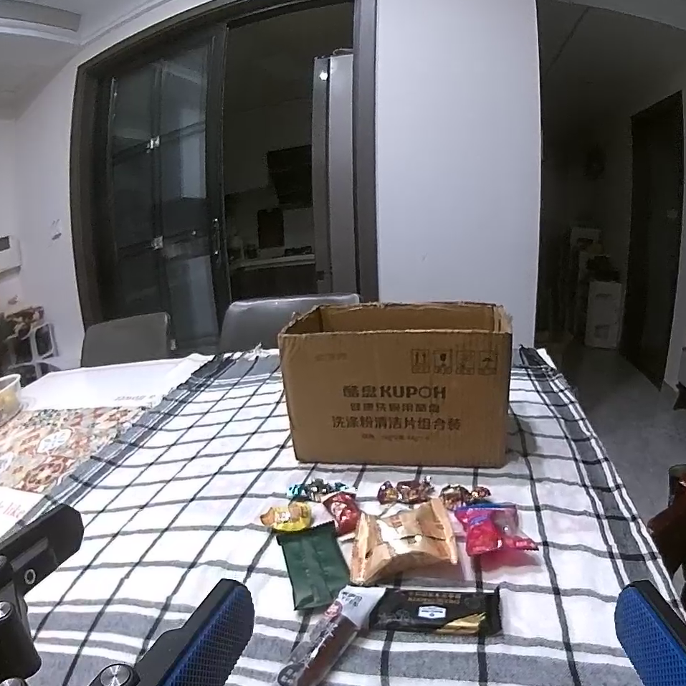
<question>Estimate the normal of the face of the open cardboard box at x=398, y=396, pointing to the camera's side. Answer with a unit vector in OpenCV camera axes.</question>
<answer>x=-0.25, y=0.30, z=-0.92</answer>
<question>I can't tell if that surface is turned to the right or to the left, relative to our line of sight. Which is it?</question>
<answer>left</answer>
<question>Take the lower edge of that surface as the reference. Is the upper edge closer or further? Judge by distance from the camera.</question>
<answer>closer</answer>
